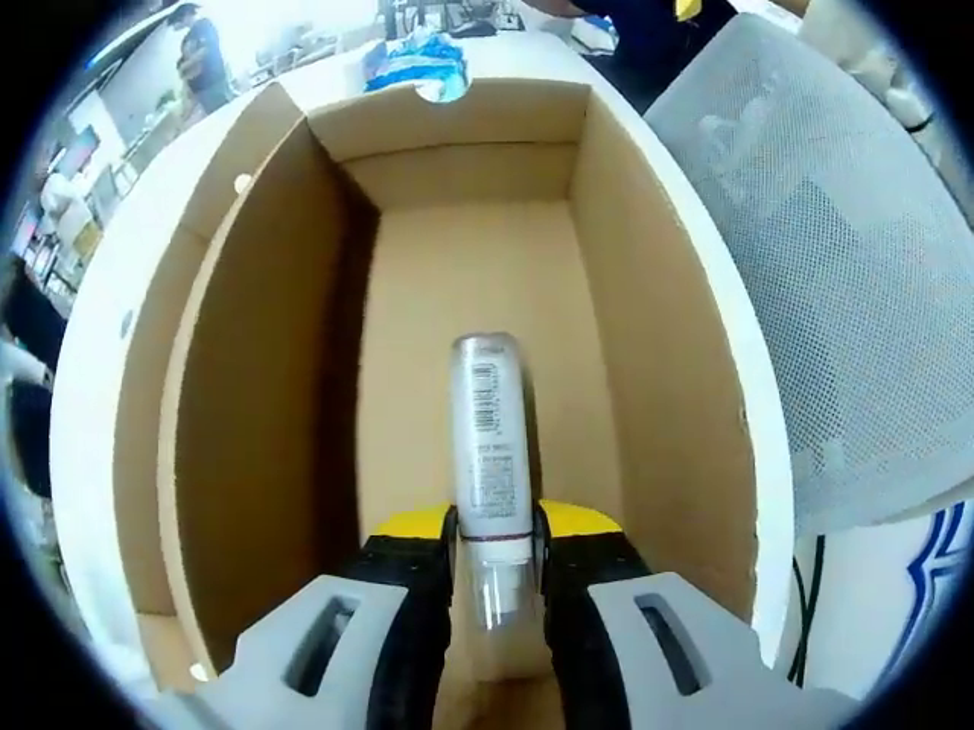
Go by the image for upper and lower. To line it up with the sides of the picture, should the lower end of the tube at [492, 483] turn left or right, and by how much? turn it left by 5 degrees
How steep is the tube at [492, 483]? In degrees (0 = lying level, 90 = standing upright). 3 degrees
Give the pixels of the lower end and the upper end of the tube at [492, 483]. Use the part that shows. [506, 629] and [481, 333]
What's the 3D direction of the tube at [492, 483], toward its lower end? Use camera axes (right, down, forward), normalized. [0.07, 0.96, -0.28]
